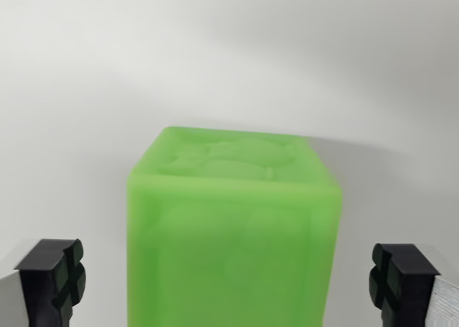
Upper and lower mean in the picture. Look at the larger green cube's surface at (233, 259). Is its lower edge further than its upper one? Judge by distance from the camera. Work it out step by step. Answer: Normal (right, down, forward): x=-0.02, y=0.29, z=-0.96
Result: Yes.
